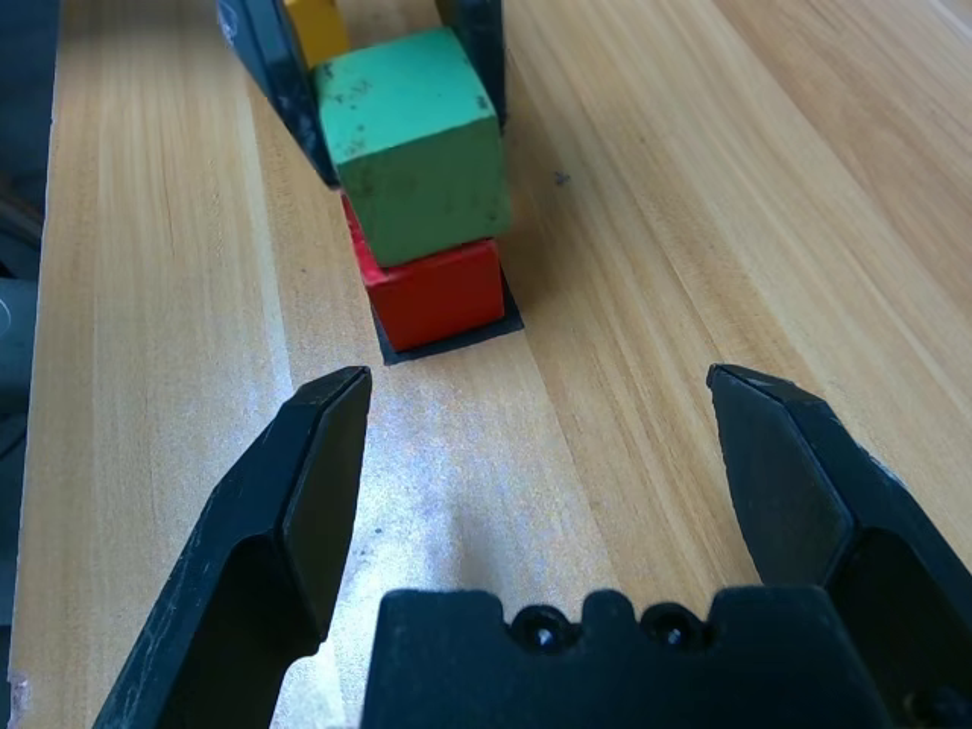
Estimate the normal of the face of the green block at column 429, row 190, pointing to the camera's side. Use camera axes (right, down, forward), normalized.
(0.26, 0.80, -0.54)
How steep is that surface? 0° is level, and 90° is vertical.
85 degrees
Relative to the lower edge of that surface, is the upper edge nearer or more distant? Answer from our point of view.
nearer
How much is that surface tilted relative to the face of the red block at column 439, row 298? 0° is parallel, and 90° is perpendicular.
4 degrees
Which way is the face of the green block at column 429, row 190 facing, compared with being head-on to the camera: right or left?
right
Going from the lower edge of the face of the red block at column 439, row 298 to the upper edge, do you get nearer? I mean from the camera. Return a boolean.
true
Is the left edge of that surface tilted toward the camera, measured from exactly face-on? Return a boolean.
true
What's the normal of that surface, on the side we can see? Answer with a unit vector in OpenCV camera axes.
(0.32, 0.80, -0.50)
